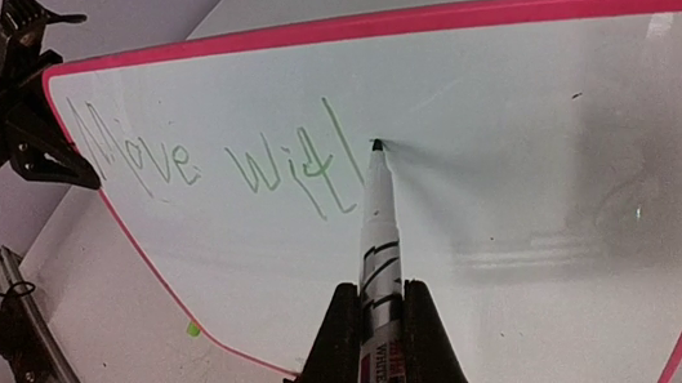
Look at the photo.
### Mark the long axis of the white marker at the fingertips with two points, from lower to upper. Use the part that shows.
(382, 382) and (378, 139)

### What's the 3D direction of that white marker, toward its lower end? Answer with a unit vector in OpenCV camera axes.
(-0.06, 0.63, -0.77)

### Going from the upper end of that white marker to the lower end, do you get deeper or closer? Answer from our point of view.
Closer

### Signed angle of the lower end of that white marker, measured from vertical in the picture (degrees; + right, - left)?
1

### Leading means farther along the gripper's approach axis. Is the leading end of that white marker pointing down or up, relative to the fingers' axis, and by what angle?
2 degrees down

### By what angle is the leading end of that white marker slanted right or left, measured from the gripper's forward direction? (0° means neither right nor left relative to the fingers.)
1 degree left

